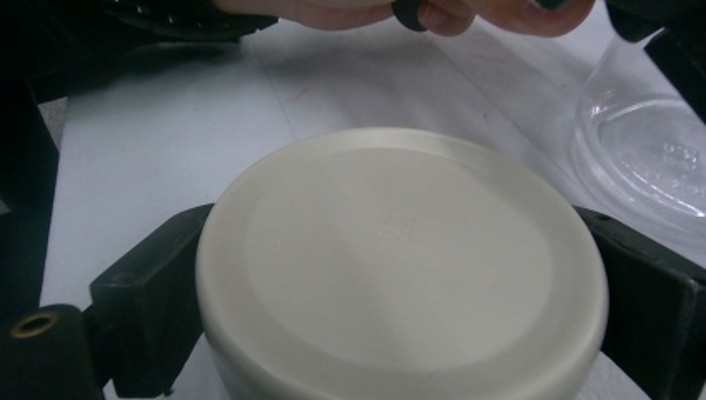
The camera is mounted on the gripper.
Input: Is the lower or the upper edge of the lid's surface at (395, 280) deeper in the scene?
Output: The upper edge.
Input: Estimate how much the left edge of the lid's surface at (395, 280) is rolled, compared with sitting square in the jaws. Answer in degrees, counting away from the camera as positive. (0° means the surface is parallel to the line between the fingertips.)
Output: -1
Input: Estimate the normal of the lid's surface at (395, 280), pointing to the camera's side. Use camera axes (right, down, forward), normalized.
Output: x=0.02, y=-0.71, z=-0.71
